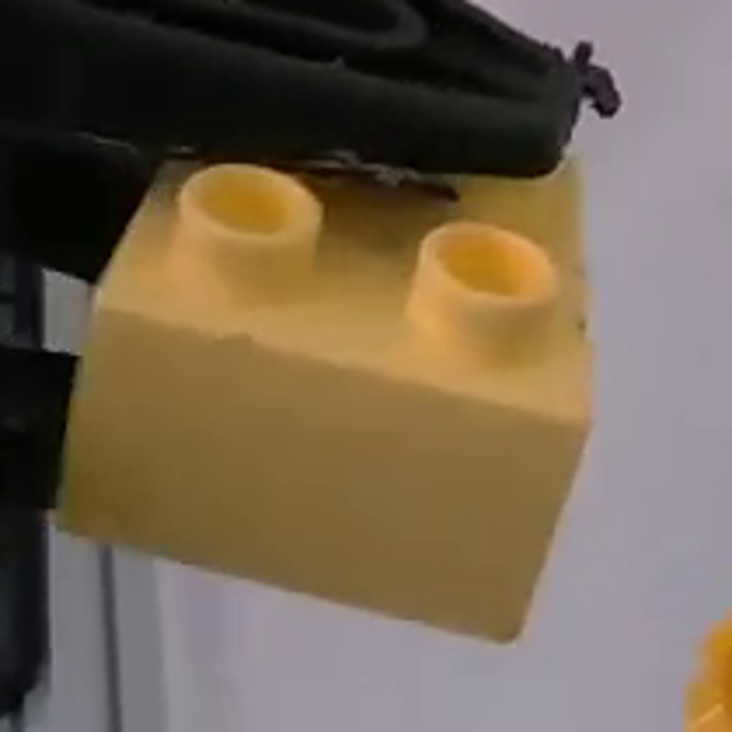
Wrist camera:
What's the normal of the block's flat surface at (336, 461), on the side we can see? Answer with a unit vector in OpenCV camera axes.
(-0.14, 0.55, -0.82)

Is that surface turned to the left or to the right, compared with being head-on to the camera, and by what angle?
left by 12 degrees

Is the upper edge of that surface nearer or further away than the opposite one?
nearer

